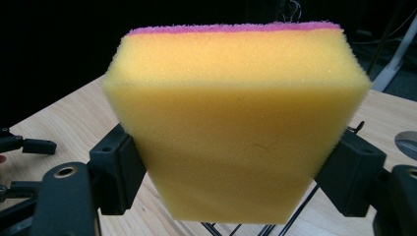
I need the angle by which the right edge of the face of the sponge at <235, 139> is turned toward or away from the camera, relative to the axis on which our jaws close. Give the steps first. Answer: Normal (right, down, forward): x=-0.08, y=0.74, z=-0.66
Line between the fingertips: x=1.00, y=0.01, z=0.01
Result: 5° toward the camera
